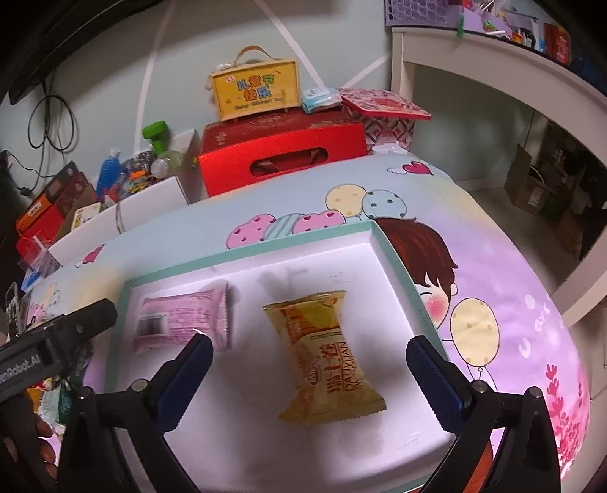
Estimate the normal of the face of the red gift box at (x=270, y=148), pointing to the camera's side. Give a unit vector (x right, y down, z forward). (0.24, 0.35, -0.90)
